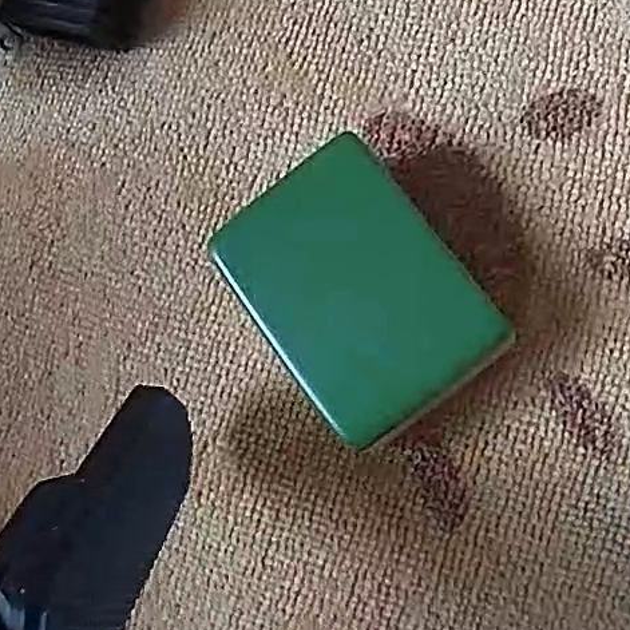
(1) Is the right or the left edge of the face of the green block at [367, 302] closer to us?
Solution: the right edge
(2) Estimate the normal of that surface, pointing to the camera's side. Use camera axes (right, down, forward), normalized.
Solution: (-0.25, -0.10, -0.96)
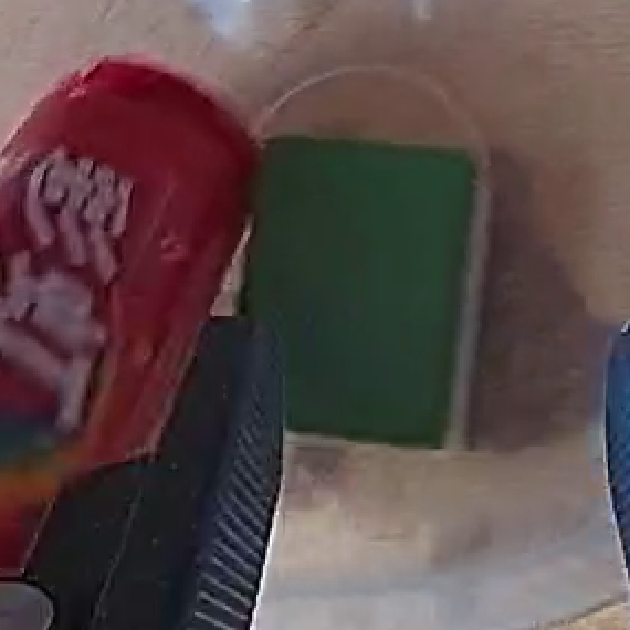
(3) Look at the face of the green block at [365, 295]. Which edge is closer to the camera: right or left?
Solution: the right edge
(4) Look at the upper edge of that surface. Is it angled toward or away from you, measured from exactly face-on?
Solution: away
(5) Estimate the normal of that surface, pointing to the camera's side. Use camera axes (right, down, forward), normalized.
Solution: (-0.21, -0.17, -0.96)
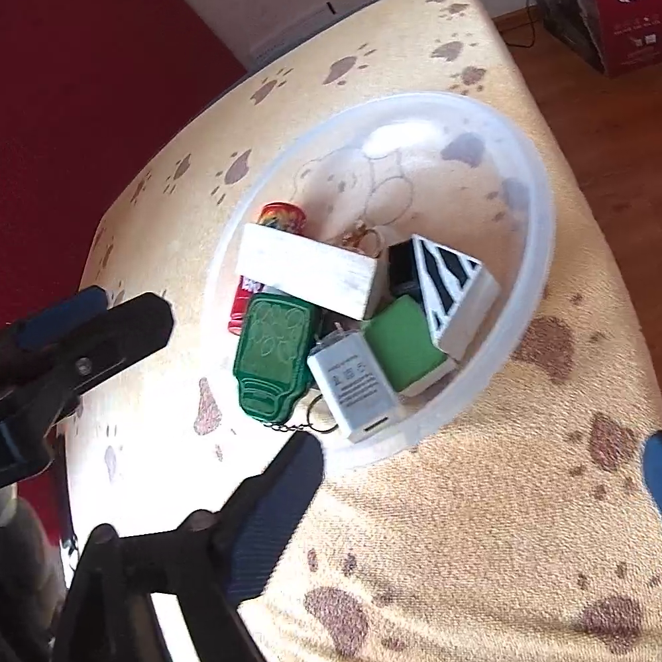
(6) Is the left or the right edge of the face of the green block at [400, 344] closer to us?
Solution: the right edge
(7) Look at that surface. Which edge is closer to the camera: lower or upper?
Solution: the lower edge
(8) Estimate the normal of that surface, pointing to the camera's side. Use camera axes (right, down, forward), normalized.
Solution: (-0.53, -0.27, -0.80)
